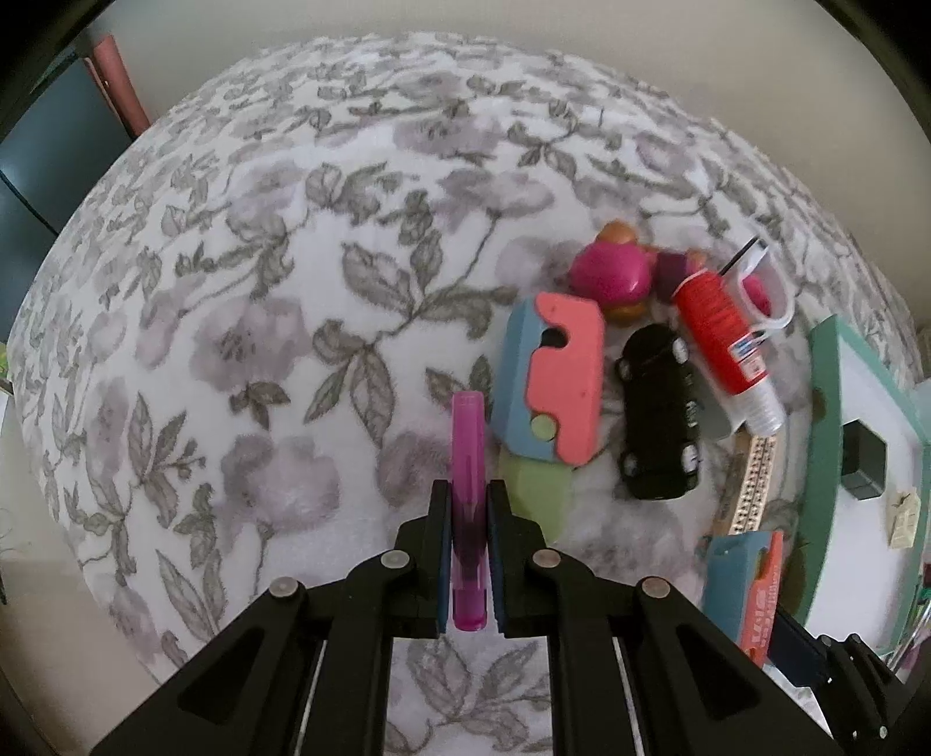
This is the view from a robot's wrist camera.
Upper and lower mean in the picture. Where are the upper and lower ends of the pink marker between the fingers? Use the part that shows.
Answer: (467, 391) and (469, 631)
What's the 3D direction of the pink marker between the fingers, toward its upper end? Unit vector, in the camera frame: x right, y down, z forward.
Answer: (-0.01, -0.99, 0.15)
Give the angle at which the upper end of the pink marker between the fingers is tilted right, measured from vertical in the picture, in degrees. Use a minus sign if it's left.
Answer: -1
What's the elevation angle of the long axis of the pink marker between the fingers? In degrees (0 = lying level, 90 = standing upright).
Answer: 10 deg
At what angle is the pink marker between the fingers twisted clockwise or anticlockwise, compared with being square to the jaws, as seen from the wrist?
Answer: 1 deg anticlockwise
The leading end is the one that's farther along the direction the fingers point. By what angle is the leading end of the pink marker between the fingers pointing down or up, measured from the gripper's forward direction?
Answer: 69 deg up
